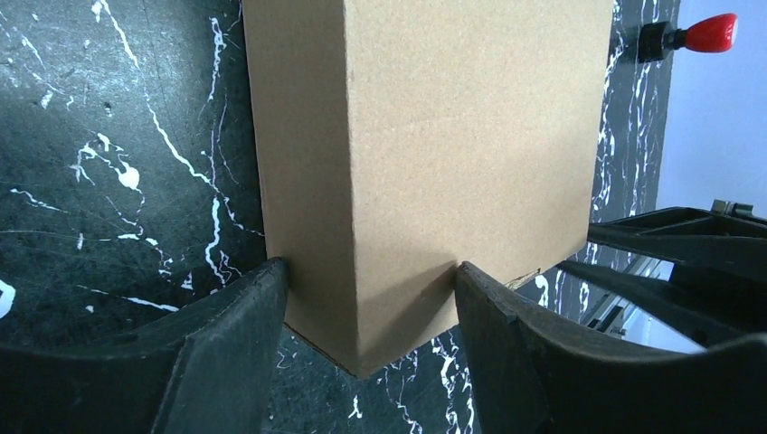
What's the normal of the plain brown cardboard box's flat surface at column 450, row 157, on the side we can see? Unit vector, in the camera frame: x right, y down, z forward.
(0.67, 0.17, -0.72)
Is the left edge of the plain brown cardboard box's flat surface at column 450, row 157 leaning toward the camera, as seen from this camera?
yep
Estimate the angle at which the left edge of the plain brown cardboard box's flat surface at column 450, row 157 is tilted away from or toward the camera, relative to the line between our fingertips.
toward the camera by 41 degrees
